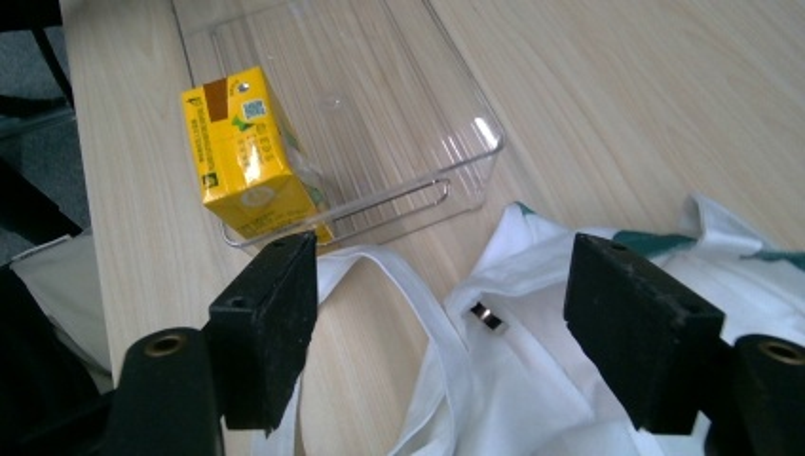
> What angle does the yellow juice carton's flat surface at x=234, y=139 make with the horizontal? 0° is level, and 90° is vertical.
1 deg
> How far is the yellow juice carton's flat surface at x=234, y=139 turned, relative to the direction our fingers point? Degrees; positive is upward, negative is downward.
38
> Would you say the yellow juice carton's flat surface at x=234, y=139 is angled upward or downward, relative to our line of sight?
up
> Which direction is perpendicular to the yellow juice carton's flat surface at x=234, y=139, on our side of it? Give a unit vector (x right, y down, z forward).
x=-0.07, y=-0.34, z=-0.94
